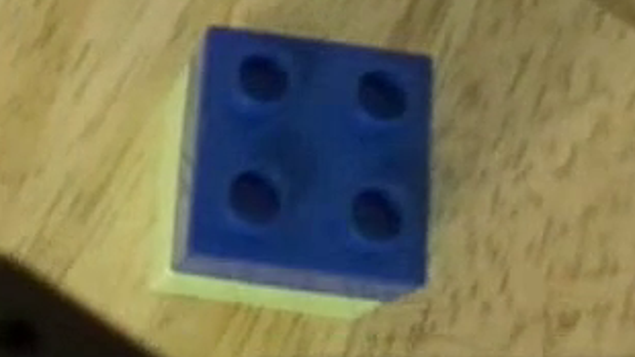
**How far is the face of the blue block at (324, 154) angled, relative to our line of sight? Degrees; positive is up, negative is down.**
10

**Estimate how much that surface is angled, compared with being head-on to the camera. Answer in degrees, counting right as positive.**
5

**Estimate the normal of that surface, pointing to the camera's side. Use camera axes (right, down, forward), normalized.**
(0.08, -0.15, -0.99)

